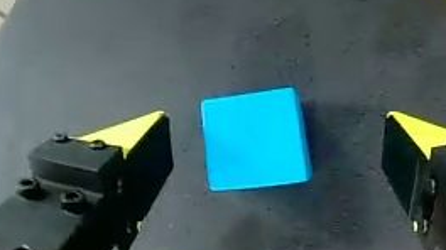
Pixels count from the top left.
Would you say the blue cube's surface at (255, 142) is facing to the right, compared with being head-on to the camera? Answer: no
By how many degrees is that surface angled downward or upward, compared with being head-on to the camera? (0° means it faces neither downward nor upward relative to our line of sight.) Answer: up by 1°
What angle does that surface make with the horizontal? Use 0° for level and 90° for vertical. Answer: 2°
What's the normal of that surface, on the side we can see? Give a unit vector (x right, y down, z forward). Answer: (-0.32, -0.07, -0.95)
